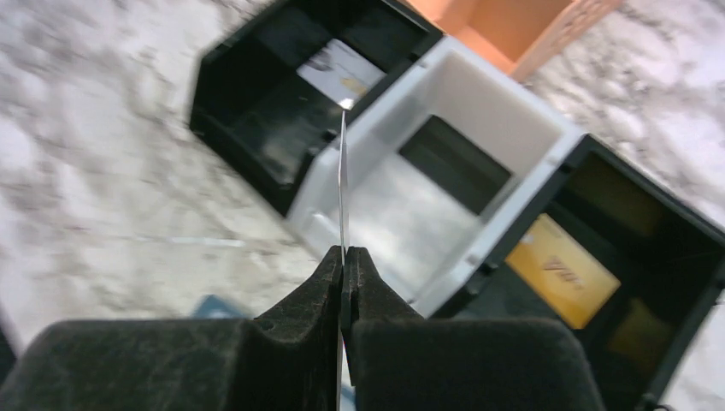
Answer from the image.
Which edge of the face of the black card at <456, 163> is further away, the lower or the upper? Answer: Upper.
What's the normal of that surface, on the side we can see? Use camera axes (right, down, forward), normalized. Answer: x=-0.01, y=-0.29, z=-0.96
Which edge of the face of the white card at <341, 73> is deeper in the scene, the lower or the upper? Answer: Upper.
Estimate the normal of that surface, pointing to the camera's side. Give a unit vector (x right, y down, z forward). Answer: x=0.00, y=-0.29, z=-0.96
